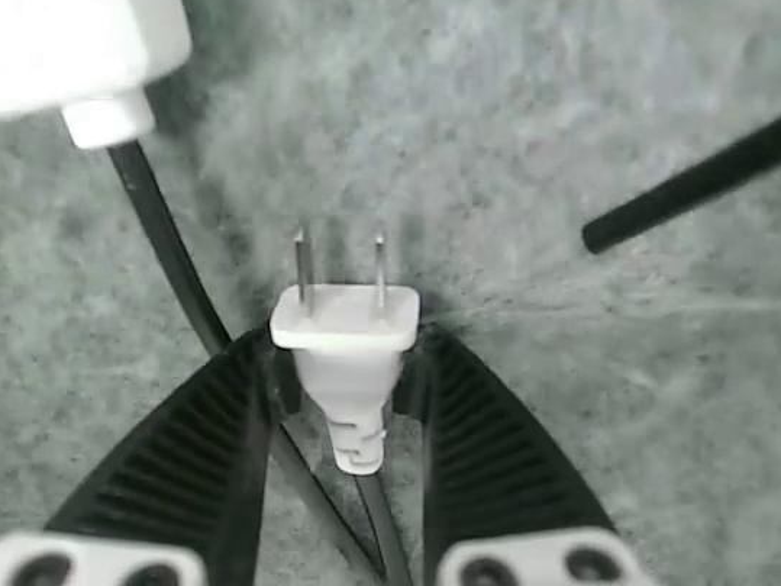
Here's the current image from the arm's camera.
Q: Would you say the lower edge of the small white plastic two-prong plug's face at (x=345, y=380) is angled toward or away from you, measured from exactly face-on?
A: Away from me
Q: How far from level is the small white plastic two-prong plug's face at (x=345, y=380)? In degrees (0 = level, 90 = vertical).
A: 10 degrees
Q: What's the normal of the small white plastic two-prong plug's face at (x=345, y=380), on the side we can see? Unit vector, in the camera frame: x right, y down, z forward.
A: [-0.06, 0.67, -0.74]
